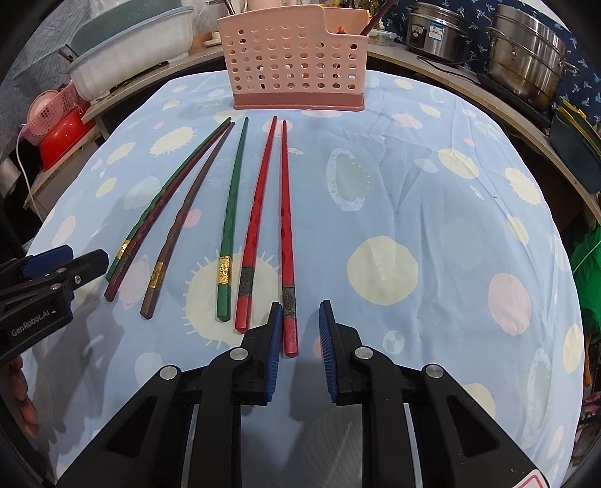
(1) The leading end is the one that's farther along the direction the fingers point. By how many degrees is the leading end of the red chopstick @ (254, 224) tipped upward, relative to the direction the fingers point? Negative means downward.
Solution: 43
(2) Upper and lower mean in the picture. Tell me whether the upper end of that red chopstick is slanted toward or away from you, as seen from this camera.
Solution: away from me
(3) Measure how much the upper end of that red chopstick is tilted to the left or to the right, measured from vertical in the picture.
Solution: 9 degrees to the right
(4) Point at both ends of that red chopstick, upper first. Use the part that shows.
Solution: (275, 116) and (240, 333)
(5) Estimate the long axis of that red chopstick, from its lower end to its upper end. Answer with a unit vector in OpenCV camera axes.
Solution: (0.01, -0.83, 0.56)
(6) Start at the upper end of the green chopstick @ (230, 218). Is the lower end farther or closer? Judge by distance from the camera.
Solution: closer
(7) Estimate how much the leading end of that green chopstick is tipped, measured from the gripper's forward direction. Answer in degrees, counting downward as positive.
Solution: -43
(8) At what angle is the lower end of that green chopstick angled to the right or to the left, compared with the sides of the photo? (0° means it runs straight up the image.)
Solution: 7 degrees to the left
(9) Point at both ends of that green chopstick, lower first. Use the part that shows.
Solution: (223, 321) and (247, 117)
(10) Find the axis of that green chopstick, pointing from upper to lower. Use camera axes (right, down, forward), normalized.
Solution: (0.10, 0.82, -0.56)
